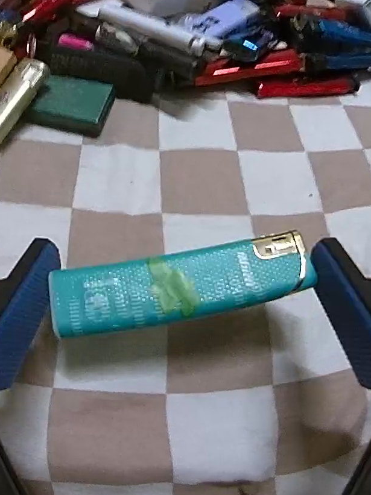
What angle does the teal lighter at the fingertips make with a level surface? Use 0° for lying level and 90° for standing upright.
5°.

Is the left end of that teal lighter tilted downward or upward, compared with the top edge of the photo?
Downward.

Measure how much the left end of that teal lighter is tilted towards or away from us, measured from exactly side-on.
Towards us by 7°.

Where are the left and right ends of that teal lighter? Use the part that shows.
[49, 309] and [310, 252]

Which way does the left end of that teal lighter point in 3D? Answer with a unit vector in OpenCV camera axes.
x=-0.97, y=0.21, z=-0.14

